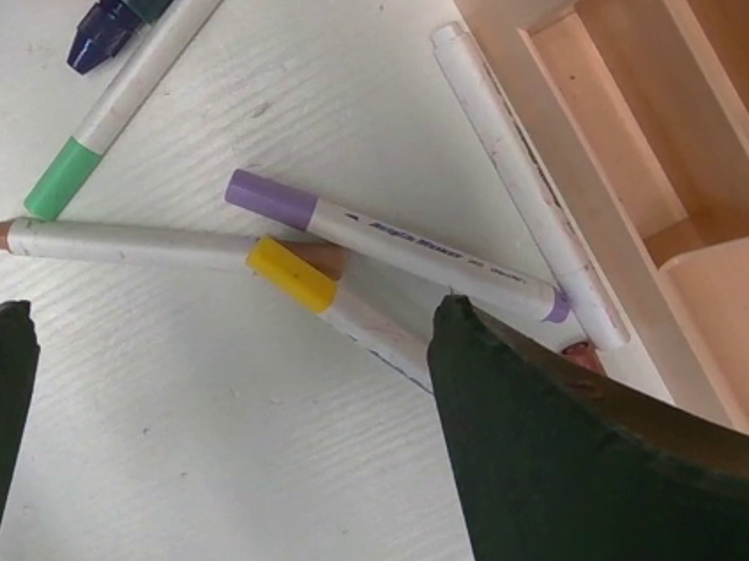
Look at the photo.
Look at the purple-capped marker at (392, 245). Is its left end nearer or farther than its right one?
nearer

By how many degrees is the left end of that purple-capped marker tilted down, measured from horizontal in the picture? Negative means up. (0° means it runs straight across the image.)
-21

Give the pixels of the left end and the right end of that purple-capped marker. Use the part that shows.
(229, 182) and (569, 314)

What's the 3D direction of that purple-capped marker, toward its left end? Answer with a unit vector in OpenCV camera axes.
[-0.92, -0.36, -0.14]

